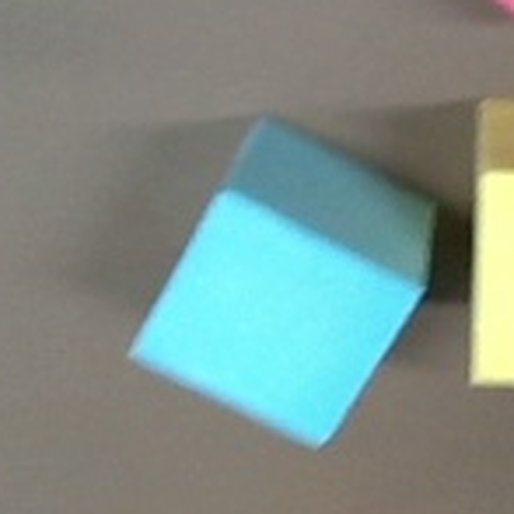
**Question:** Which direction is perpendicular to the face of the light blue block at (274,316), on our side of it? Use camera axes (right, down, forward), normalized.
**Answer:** (-0.16, 0.40, -0.90)

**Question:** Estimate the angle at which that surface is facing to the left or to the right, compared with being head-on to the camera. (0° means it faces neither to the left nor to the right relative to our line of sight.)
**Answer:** 10 degrees to the left.

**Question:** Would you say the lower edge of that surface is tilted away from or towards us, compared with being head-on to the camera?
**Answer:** Away from us.

